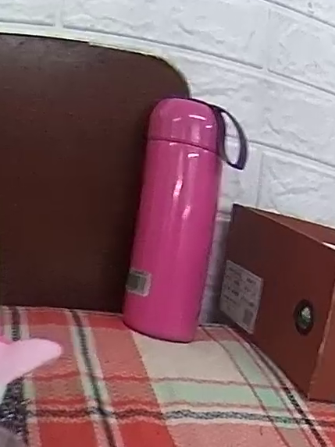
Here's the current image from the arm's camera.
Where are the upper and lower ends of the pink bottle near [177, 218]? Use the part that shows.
[191, 99] and [156, 337]
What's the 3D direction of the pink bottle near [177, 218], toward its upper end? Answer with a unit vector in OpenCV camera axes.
x=0.19, y=-0.98, z=0.06
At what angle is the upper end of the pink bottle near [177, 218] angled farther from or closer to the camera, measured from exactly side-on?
4° farther
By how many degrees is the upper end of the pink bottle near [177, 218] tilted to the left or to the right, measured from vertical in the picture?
8° right
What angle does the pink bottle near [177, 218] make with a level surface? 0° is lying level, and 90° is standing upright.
76°
